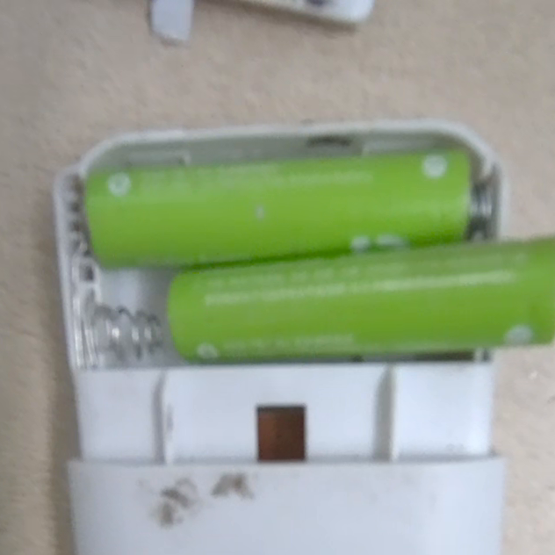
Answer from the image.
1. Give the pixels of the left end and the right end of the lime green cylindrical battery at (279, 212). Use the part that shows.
(88, 231) and (472, 193)
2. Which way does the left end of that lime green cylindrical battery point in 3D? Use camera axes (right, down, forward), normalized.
(-1.00, 0.08, 0.05)
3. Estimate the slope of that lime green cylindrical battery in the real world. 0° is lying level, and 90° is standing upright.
2 deg
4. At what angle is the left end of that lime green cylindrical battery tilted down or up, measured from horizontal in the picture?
6 deg down
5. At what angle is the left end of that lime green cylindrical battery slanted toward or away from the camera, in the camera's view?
2 deg away
